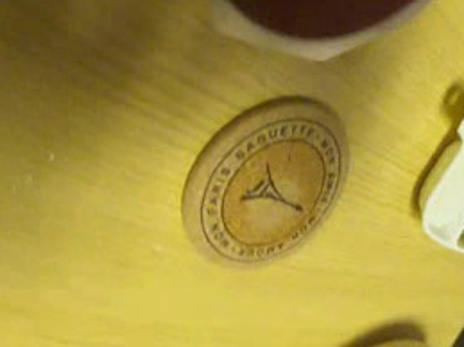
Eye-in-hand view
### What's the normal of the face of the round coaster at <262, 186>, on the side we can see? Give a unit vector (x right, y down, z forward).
[0.52, 0.36, -0.78]

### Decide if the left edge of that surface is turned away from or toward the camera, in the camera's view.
toward

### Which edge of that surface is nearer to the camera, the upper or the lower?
upper

